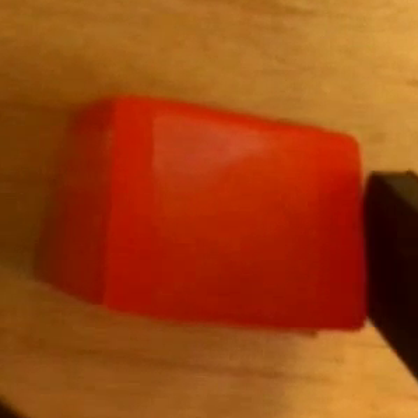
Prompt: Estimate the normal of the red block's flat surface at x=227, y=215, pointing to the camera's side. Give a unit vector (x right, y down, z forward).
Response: [0.42, -0.08, -0.91]

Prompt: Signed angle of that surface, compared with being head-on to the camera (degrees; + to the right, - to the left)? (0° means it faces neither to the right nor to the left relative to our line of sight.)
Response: 26

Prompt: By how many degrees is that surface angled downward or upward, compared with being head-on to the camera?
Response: 5 deg upward

